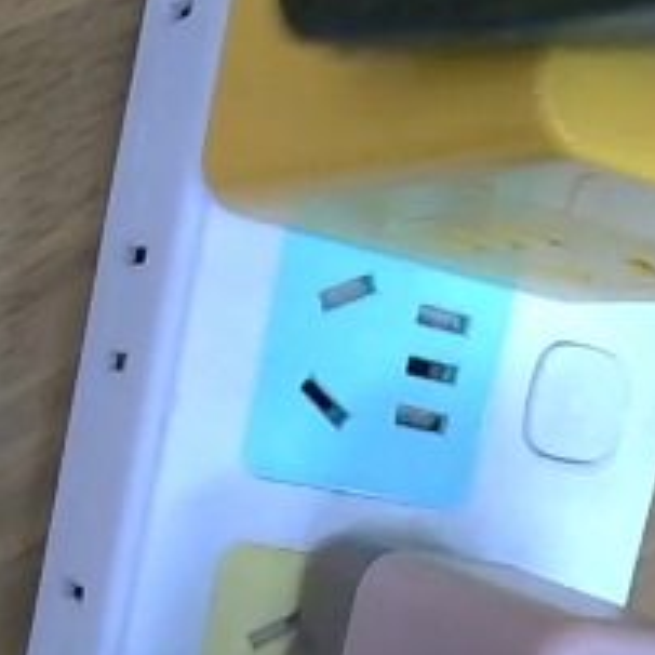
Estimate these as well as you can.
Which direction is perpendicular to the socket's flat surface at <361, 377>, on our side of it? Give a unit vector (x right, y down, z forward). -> [0.45, 0.05, -0.89]
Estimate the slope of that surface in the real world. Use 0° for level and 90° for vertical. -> 4°
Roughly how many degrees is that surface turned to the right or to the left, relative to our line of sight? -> 28° right
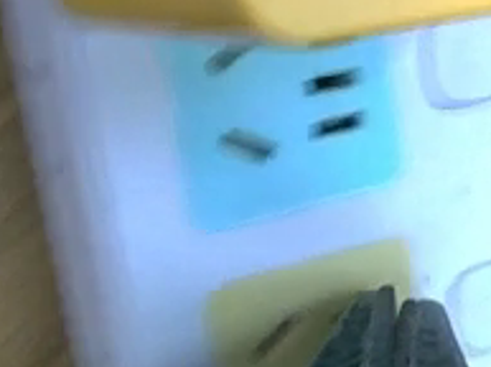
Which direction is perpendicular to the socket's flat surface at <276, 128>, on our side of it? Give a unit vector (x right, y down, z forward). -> [0.38, 0.18, -0.91]
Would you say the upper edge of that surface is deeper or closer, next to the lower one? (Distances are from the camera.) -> Closer
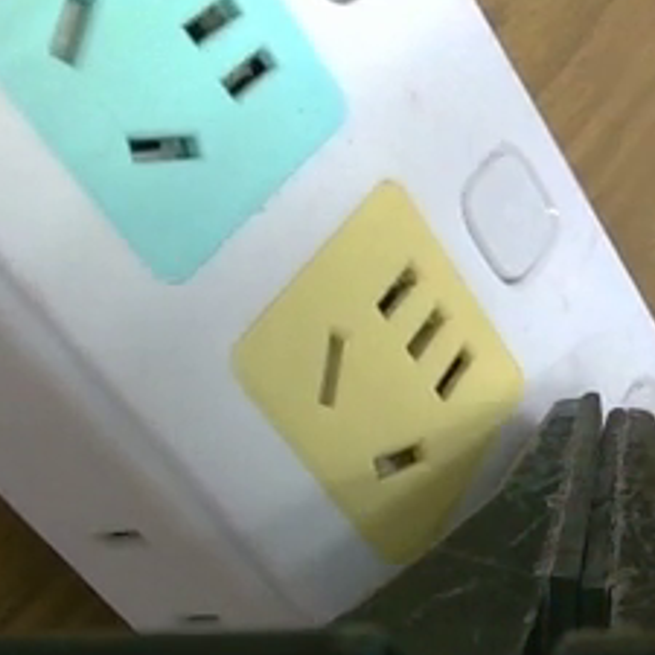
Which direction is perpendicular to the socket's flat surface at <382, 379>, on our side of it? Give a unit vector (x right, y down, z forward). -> [0.68, -0.11, -0.73]
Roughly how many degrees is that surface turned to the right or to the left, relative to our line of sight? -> 45° right
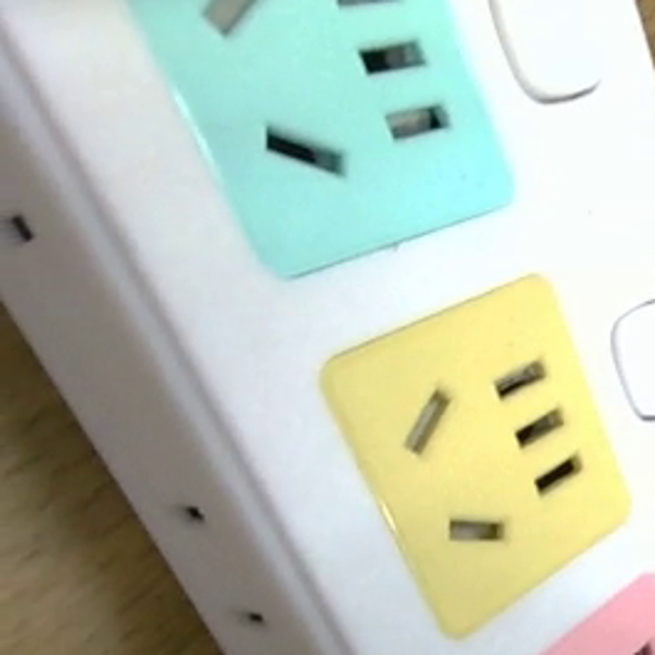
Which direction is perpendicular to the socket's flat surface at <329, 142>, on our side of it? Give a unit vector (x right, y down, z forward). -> [0.46, -0.14, -0.88]
